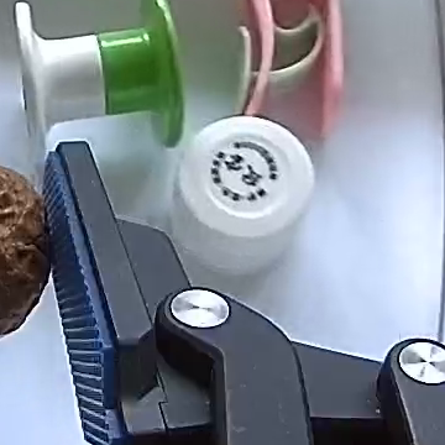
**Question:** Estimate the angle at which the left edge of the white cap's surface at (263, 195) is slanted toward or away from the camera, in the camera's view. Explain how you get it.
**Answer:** Normal (right, down, forward): x=0.12, y=-0.37, z=-0.92
Result: toward by 10 deg

